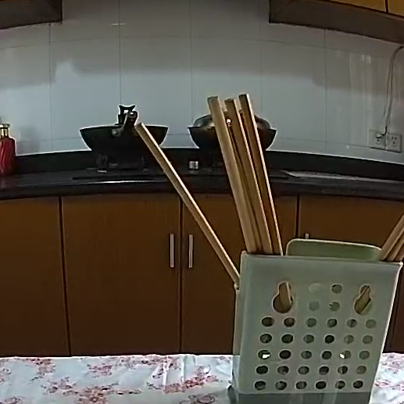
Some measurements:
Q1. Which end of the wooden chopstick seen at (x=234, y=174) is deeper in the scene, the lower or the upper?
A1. the lower end

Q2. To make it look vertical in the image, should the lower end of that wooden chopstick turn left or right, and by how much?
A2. turn it left by 15°

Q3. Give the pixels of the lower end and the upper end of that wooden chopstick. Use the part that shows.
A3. (x=254, y=253) and (x=212, y=96)

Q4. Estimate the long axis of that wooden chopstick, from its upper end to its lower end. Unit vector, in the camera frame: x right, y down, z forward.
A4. (0.26, 0.85, 0.46)

